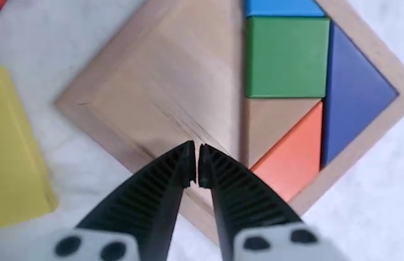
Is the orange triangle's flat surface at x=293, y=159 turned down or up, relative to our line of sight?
down

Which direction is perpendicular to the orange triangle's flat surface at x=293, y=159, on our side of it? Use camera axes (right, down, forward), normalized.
[0.06, 0.21, -0.98]

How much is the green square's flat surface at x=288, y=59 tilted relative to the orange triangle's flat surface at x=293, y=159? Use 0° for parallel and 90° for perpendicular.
2°

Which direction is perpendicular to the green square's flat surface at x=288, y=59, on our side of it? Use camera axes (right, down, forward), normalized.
[0.04, 0.18, -0.98]

